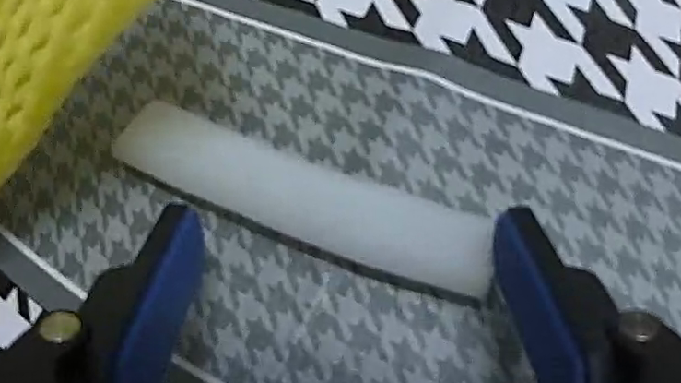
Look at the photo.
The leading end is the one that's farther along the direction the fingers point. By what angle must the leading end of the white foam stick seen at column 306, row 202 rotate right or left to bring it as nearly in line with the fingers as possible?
turn it right by 67°
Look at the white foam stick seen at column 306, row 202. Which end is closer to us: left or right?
right
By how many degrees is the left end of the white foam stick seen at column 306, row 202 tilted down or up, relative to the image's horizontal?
up by 22°
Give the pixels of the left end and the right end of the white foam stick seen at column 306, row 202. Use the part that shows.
column 123, row 123 and column 494, row 270
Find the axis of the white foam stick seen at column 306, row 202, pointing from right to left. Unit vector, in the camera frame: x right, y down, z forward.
[-0.90, -0.34, 0.27]
